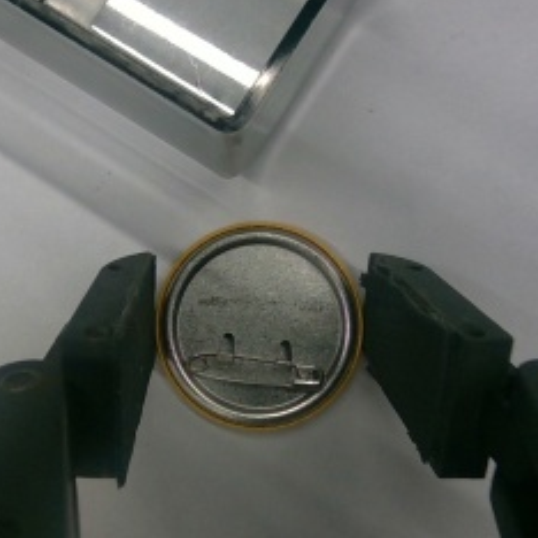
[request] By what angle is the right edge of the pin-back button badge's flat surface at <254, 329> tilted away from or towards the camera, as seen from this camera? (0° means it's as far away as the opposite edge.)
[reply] 2° away
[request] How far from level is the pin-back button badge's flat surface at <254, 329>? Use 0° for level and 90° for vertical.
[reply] 2°
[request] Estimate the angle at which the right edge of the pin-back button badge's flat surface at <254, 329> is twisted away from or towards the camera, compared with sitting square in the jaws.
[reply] 2° towards
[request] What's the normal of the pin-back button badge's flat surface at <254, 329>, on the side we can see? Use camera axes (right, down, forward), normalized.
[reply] x=0.07, y=-0.08, z=-0.99
